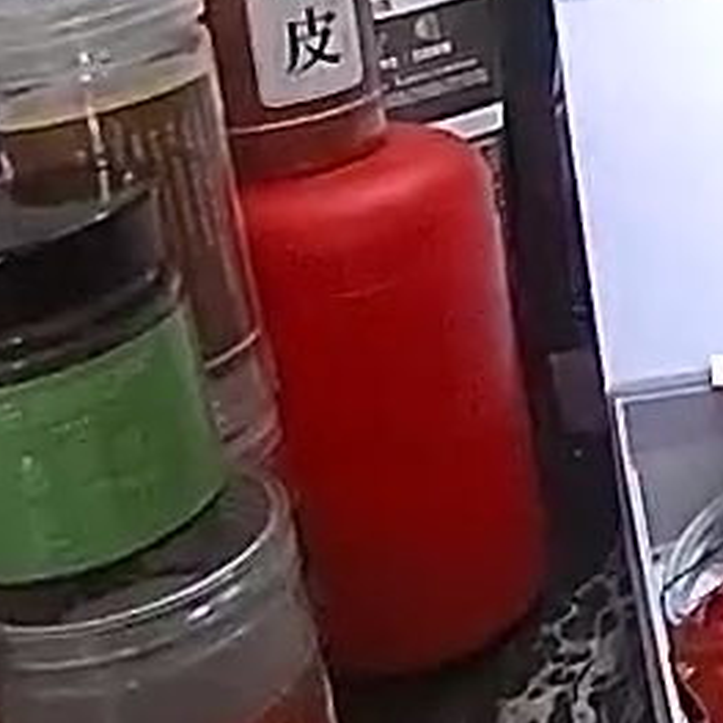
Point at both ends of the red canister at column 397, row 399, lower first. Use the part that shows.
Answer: column 446, row 666 and column 356, row 130
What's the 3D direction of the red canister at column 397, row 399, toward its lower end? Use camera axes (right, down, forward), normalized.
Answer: [0.17, 0.94, 0.30]
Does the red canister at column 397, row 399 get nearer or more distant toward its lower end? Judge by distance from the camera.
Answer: more distant
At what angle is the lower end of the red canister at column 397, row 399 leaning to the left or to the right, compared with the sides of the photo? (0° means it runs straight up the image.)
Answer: to the right by 10°
